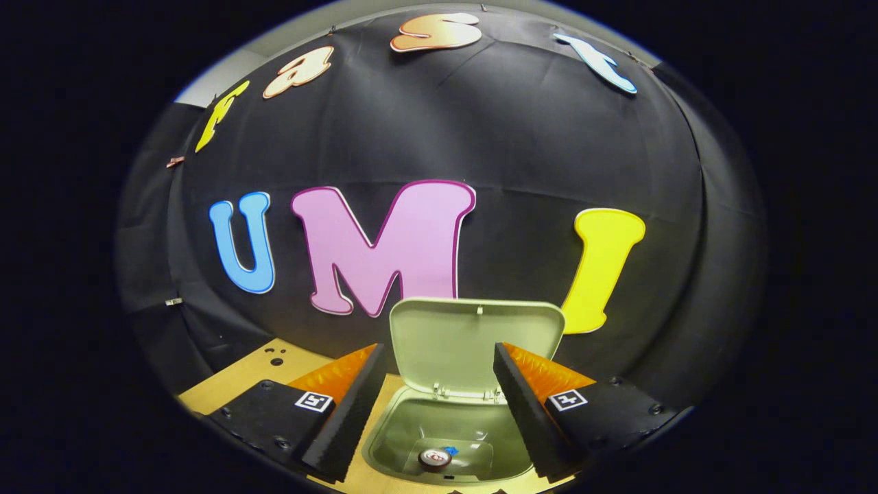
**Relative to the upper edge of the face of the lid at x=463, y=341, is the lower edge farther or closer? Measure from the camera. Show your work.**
Normal (right, down, forward): x=-0.17, y=0.21, z=-0.96
Result: Farther.

